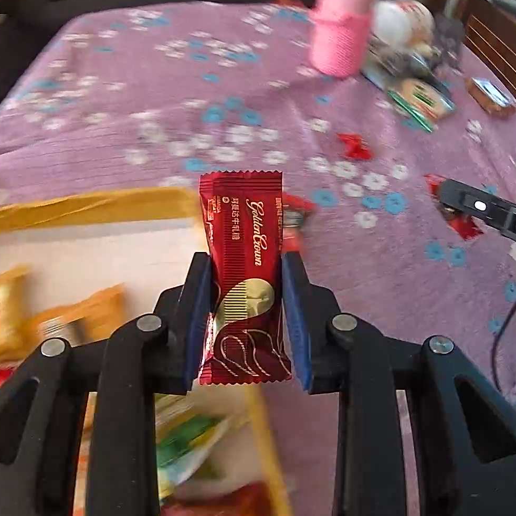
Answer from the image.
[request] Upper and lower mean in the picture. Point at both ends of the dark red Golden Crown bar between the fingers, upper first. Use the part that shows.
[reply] (243, 170) and (246, 386)
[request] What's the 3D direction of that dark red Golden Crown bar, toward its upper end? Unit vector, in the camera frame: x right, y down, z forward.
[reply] [-0.02, -0.99, 0.10]
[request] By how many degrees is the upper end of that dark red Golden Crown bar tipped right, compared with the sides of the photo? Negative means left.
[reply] -1
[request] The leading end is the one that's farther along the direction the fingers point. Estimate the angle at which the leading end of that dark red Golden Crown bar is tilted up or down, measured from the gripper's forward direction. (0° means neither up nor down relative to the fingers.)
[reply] Up by 55 deg.
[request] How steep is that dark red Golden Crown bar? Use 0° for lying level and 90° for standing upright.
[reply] 19 deg.
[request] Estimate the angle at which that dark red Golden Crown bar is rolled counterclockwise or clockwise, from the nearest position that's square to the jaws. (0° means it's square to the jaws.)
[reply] Counterclockwise by 1 deg.
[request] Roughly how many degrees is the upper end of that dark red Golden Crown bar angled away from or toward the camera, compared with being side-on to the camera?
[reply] Away by 2 deg.
